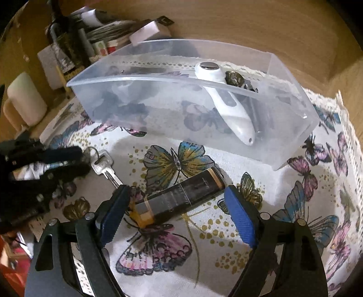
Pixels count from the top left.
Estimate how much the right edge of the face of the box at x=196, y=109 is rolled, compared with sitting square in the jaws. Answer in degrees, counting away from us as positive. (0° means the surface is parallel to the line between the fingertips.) -20
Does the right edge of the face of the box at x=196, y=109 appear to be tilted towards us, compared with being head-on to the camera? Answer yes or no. Yes.
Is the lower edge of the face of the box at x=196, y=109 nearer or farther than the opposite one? Farther.
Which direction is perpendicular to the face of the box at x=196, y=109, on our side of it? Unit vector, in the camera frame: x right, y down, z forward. (-0.33, 0.80, -0.50)
